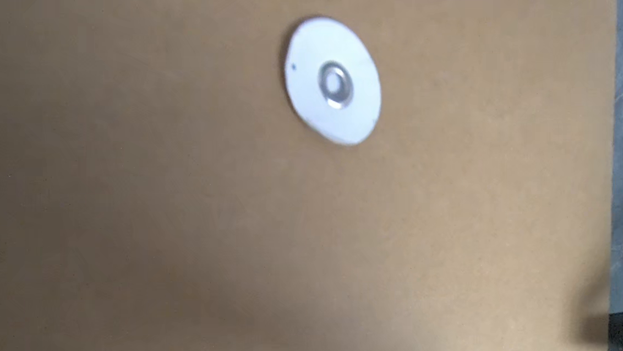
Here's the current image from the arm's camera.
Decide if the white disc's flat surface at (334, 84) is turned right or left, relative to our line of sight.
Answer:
right
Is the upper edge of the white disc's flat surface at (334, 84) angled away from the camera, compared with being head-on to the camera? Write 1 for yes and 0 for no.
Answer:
1
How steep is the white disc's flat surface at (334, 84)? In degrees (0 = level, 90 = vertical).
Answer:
1 degree
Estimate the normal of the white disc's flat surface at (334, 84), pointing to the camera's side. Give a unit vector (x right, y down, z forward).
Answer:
[0.38, -0.13, -0.92]
